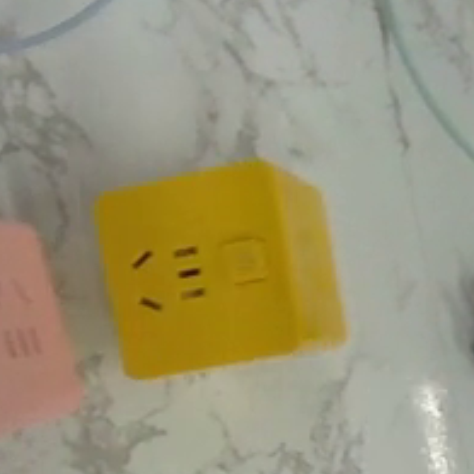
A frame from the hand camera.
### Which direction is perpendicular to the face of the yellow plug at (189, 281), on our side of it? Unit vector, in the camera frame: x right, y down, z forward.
x=-0.35, y=-0.07, z=-0.93

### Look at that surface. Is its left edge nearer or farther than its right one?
Farther

